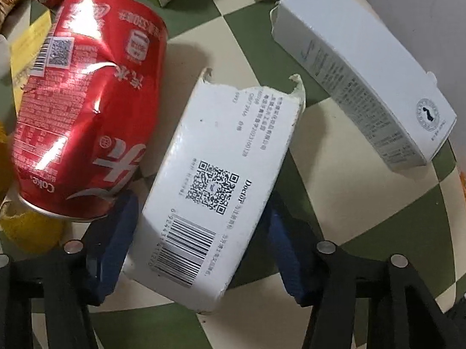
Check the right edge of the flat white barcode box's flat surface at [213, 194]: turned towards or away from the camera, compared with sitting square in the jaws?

Towards the camera

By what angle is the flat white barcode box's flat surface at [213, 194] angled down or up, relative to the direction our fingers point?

30 deg up

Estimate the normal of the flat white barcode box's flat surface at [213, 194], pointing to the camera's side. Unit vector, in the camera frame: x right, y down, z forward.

(-0.05, -0.08, -1.00)

